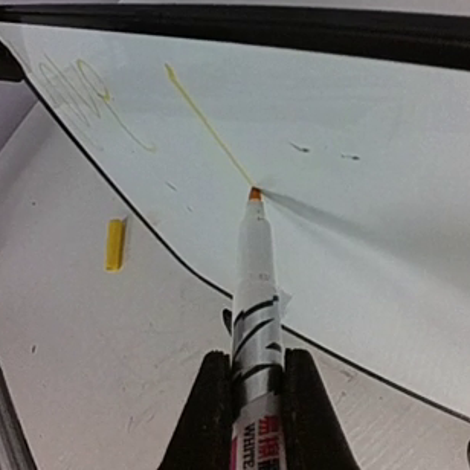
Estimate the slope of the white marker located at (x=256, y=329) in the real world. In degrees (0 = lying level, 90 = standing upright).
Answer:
23 degrees
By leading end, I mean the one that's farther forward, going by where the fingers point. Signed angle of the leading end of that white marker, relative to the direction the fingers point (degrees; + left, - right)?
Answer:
1
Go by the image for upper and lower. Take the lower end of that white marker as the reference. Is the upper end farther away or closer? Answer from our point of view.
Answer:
Farther away
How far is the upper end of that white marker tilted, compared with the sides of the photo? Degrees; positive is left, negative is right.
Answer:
1
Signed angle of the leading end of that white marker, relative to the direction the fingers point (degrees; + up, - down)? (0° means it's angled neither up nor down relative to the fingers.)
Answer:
-4
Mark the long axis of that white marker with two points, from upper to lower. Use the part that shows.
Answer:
(x=255, y=188) and (x=258, y=469)
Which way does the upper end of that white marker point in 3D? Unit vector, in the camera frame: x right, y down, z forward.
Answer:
(0.03, -0.60, 0.80)
